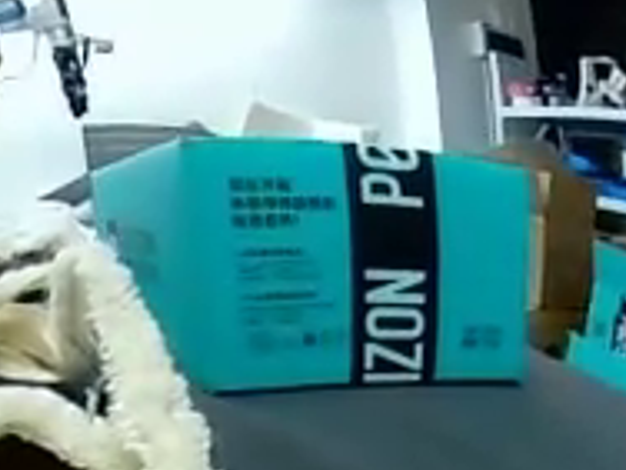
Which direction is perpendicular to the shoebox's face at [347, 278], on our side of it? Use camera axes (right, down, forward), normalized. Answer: (0.41, 0.05, -0.91)
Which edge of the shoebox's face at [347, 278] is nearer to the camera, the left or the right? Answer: left
